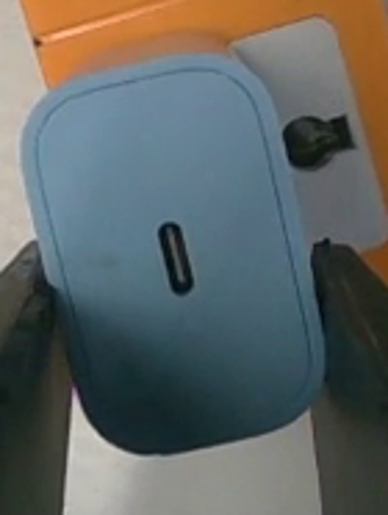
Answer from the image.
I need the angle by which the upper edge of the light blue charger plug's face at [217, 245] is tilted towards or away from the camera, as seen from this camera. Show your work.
Normal (right, down, forward): [0.02, 0.14, -0.99]
Result: towards by 7°

